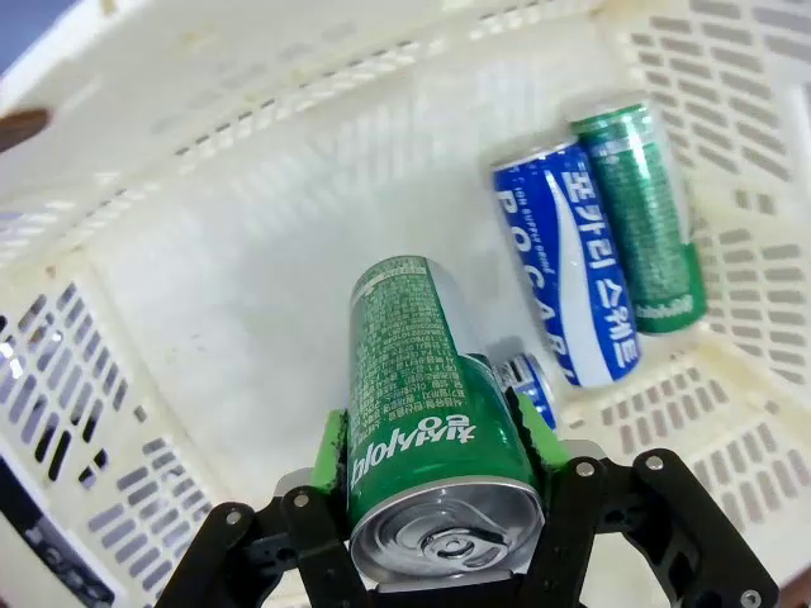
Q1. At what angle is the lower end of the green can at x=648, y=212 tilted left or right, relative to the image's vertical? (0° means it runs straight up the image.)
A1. 16 deg right

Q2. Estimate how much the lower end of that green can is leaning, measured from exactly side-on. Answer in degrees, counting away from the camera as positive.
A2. 16

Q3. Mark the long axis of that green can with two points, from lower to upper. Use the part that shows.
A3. x=676, y=330 and x=608, y=97

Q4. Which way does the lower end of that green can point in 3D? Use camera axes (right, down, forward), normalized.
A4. [0.41, 0.88, 0.26]

